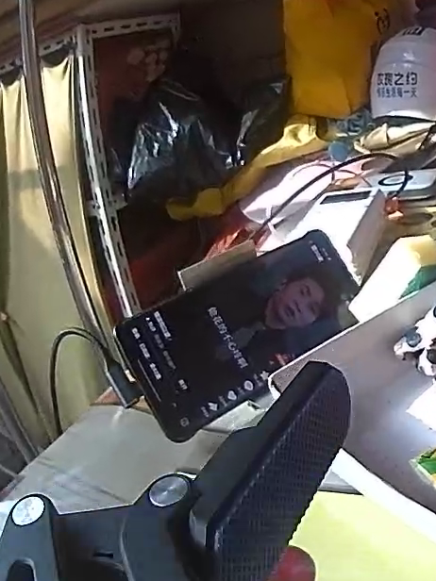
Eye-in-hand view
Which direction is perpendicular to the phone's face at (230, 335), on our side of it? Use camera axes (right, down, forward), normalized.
(0.14, -0.36, -0.92)

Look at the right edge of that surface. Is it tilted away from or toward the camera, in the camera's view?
Away.

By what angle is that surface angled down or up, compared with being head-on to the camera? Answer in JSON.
{"direction": "up", "degrees": 17}

